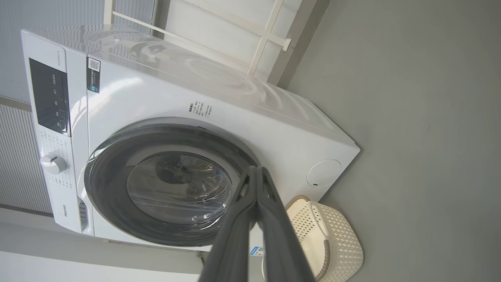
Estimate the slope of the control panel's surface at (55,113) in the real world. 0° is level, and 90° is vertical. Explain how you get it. Normal (right, down, forward): x=0.04, y=0.49, z=-0.87
Up: x=-0.92, y=-0.26, z=-0.27
Result: 86 degrees
